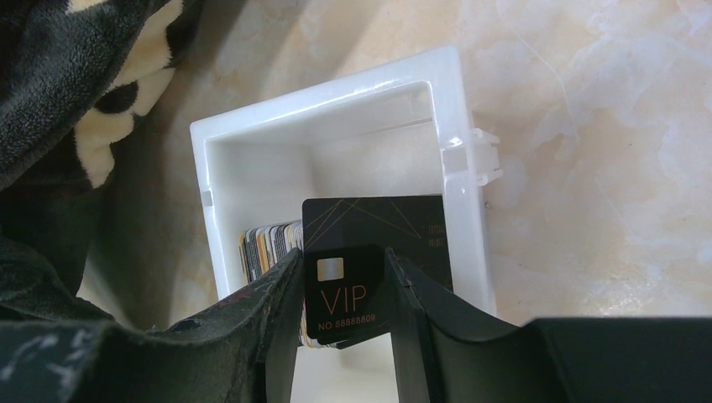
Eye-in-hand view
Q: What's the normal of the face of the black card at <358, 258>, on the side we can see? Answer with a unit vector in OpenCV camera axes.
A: [0.36, -0.14, -0.92]
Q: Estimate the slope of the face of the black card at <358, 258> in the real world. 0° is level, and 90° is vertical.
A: 51 deg
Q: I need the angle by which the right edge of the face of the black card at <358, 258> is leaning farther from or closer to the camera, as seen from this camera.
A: farther by 22 deg
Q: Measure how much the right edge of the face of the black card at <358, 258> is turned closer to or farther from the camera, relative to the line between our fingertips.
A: farther by 21 deg
